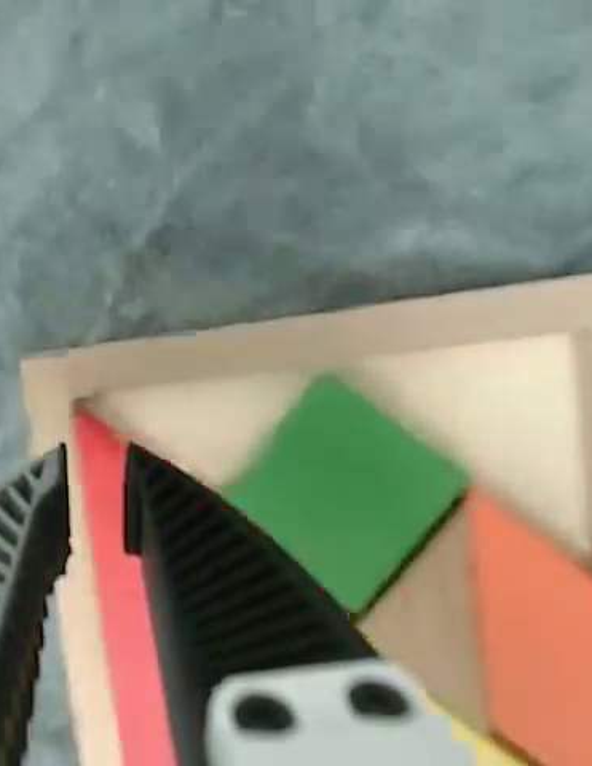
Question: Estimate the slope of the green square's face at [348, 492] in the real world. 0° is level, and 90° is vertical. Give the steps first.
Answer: Normal (right, down, forward): (0.04, 0.04, -1.00)
Up: (0.07, 0.09, -0.99)
Result: 3 deg.

